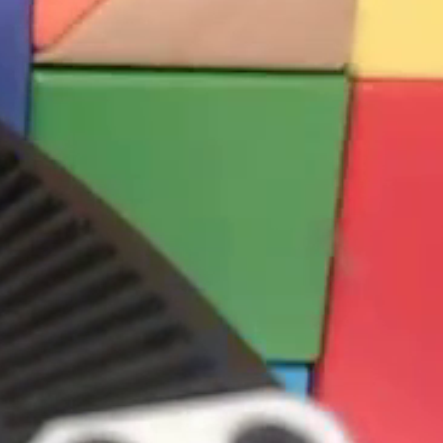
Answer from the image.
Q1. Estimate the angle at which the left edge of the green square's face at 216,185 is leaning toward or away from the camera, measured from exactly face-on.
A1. 13° toward

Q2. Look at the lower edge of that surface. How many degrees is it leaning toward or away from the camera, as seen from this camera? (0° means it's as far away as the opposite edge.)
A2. 28° away

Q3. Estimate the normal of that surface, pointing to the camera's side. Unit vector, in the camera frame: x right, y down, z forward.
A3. (0.20, 0.49, -0.85)

